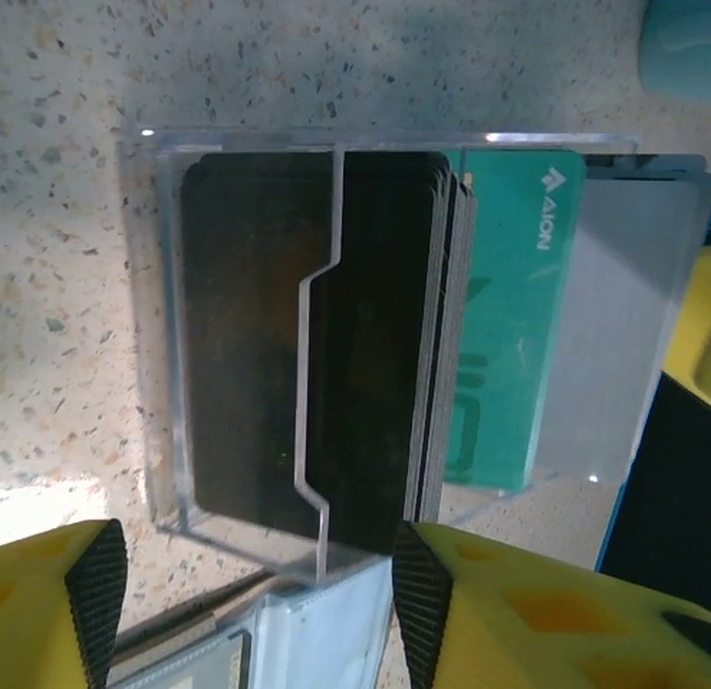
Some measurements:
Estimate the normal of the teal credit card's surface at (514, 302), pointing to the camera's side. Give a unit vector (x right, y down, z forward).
[-0.18, 0.29, -0.94]
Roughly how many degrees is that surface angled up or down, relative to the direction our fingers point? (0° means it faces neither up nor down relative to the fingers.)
up by 9°
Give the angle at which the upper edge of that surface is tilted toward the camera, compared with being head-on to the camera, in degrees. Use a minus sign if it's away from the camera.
13
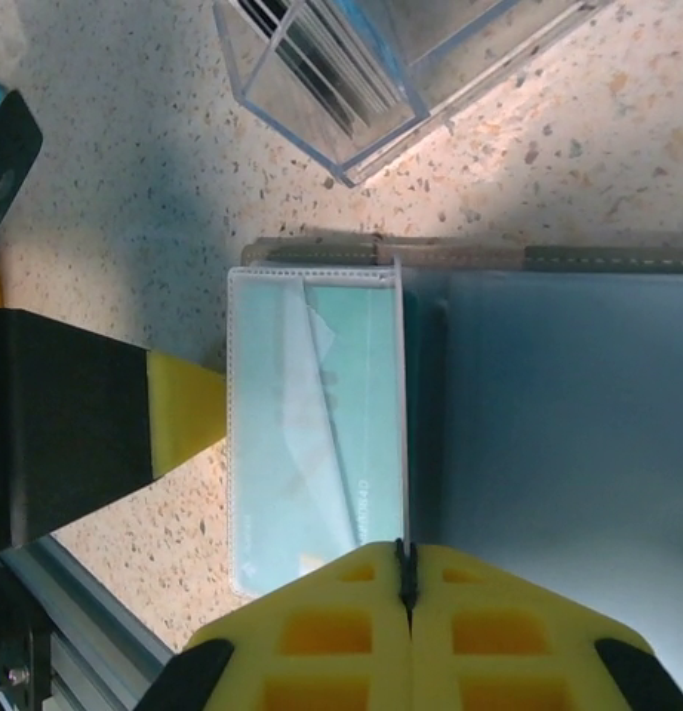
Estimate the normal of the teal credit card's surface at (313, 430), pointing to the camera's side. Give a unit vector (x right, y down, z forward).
[-0.66, 0.04, -0.75]
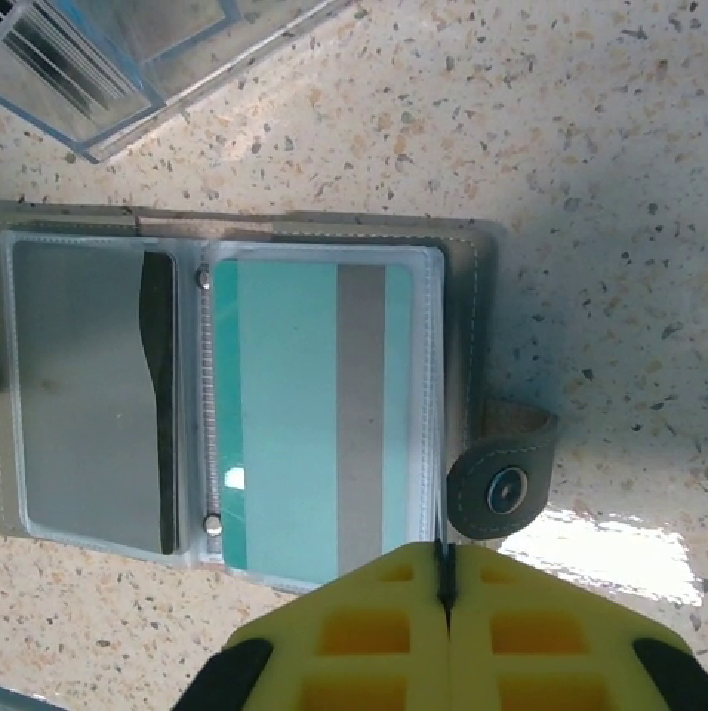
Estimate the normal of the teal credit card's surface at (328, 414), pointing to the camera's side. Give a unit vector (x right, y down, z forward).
[-0.38, 0.13, -0.91]
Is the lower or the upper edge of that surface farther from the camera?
lower
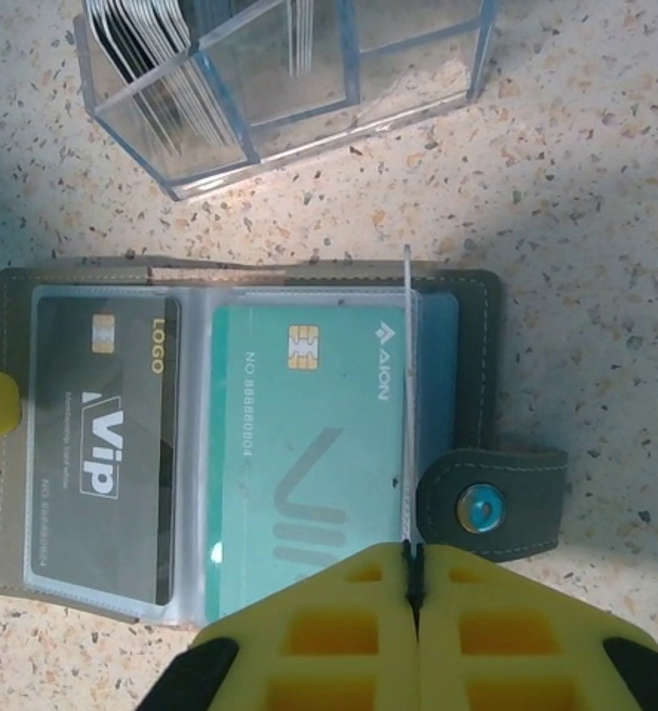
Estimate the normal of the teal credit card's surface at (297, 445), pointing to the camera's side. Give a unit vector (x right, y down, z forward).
[-0.43, 0.00, -0.90]
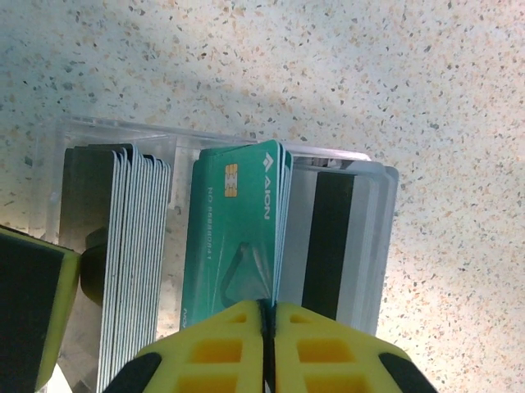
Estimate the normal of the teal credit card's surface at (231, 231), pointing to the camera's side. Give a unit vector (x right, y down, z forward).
[-0.81, -0.01, -0.59]
